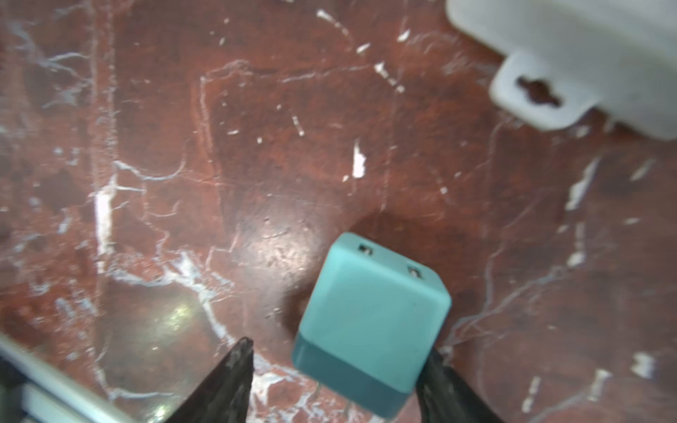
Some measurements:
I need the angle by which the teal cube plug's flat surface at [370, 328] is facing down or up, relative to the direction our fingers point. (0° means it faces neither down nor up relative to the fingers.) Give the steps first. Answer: Normal (right, down, forward): (-0.11, 0.11, -0.99)
Fingers: (-0.04, -0.45, 0.89)
Result: up by 20 degrees
